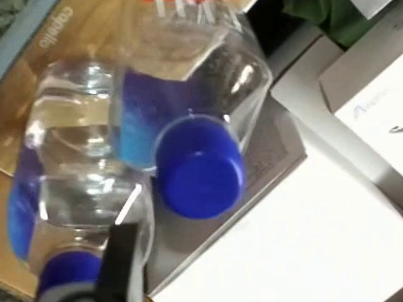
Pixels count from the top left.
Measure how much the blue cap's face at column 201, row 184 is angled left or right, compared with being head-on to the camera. 6° right
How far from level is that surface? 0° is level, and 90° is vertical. 7°
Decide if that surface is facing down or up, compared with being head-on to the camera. down
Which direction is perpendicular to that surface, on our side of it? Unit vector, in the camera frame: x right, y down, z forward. [0.10, 0.39, -0.92]
